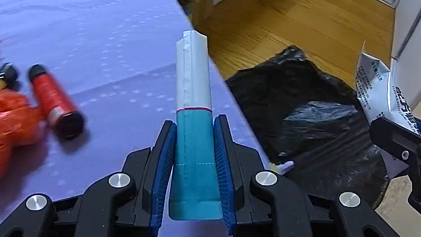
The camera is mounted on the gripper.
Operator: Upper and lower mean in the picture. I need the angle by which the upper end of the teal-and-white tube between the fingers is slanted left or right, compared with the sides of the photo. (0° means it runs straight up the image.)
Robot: left by 1 deg
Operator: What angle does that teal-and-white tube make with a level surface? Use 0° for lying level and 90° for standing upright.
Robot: 10 deg
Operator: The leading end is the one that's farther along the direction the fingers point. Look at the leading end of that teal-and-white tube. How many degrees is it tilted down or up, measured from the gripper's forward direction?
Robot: up by 38 deg
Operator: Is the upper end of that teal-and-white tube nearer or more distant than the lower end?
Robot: more distant
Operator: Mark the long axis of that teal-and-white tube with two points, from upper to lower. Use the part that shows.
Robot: column 190, row 31 and column 195, row 220
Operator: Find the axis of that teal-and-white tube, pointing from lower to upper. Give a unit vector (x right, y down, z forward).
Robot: [-0.05, -0.91, 0.41]
